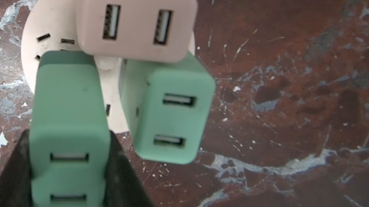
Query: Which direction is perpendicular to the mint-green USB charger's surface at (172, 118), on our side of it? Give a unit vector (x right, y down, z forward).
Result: [0.32, 0.57, -0.76]
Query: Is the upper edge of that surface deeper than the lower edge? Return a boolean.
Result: False
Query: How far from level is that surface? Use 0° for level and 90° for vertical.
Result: 1°.
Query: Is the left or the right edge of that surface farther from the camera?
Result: Right.
